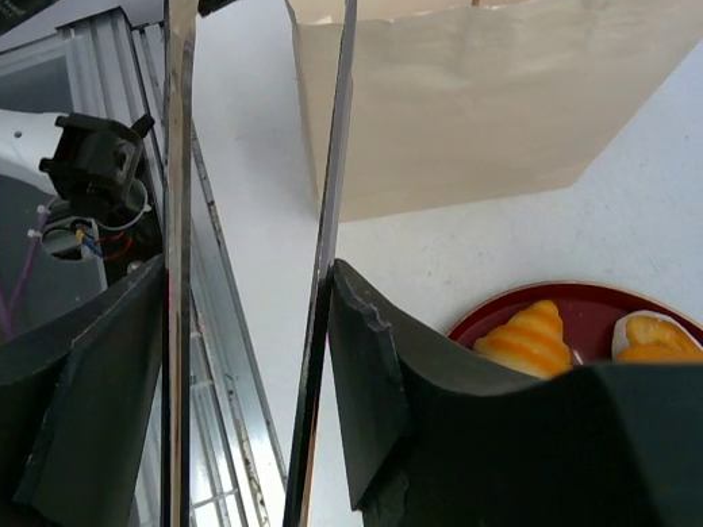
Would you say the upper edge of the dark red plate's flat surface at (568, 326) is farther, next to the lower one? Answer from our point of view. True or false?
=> True.
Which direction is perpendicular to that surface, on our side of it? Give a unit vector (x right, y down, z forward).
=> (0.00, -0.28, -0.96)
